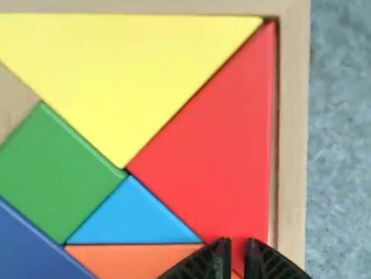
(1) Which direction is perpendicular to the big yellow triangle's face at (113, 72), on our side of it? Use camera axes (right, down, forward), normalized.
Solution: x=-0.16, y=0.04, z=-0.99
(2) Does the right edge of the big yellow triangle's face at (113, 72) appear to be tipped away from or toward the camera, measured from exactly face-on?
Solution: toward
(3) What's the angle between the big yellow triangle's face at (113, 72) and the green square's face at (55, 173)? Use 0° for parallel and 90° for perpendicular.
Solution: 2 degrees
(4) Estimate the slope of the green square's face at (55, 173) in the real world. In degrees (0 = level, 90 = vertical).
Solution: 1 degree
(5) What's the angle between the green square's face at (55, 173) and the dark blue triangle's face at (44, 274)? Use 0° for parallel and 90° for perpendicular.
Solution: 4 degrees
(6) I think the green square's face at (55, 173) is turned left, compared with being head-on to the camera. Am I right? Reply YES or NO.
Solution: YES
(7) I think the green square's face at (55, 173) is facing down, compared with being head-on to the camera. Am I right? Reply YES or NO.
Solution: YES
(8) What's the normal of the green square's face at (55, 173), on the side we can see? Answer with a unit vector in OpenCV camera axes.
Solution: x=-0.15, y=0.07, z=-0.99
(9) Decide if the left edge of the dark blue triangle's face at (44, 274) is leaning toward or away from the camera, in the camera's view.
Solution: away
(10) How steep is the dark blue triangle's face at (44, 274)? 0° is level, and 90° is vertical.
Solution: 3 degrees
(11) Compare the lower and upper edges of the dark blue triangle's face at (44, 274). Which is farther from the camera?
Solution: lower
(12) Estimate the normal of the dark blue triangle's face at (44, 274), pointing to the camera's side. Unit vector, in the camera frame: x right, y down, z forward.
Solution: x=-0.18, y=0.14, z=-0.97
